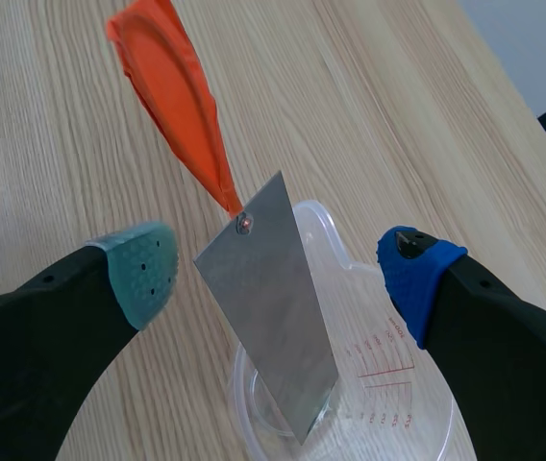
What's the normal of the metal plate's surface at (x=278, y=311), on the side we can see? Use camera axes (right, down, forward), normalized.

x=0.76, y=0.27, z=-0.59

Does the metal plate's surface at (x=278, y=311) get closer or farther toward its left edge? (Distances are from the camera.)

closer

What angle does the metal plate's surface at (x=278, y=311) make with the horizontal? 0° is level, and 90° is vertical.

53 degrees

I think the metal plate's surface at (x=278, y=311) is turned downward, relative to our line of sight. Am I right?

yep

